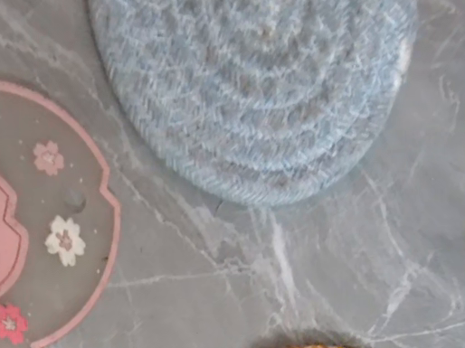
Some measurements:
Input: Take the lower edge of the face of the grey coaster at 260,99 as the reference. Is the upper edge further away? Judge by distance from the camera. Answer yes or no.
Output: Yes
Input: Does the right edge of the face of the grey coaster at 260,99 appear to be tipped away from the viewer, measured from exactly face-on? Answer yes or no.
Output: Yes
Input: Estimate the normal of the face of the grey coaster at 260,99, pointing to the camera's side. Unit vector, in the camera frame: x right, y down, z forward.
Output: x=0.43, y=-0.29, z=-0.86
